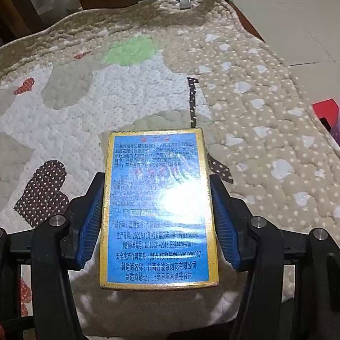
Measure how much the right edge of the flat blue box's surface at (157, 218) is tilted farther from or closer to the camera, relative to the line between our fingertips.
2° closer
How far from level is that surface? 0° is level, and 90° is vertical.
12°
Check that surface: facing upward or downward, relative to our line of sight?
up
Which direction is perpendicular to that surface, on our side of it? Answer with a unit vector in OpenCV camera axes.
[0.02, -0.40, -0.92]
